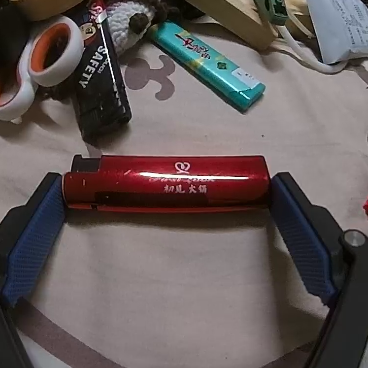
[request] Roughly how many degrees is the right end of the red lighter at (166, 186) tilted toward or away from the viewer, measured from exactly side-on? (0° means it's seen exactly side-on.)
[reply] 4° away from the viewer
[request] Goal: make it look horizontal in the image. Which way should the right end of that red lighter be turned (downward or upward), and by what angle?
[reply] turn it 1° downward
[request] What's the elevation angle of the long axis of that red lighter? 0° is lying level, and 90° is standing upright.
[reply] 3°
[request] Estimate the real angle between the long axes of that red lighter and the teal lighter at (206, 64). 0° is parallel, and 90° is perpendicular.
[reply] 52°
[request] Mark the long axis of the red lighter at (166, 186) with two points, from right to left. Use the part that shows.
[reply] (270, 181) and (62, 184)
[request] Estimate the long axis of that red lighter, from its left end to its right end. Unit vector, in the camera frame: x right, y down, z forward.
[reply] [0.99, -0.02, 0.12]
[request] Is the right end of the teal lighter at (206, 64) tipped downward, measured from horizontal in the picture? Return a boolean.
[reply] true
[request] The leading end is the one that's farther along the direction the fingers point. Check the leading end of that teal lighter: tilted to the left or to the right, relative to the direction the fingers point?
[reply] to the left
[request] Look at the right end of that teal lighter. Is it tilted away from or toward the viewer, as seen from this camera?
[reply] toward the viewer
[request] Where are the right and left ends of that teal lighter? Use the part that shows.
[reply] (255, 105) and (156, 24)
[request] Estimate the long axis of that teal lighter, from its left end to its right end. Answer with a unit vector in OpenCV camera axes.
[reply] [0.67, 0.71, -0.22]
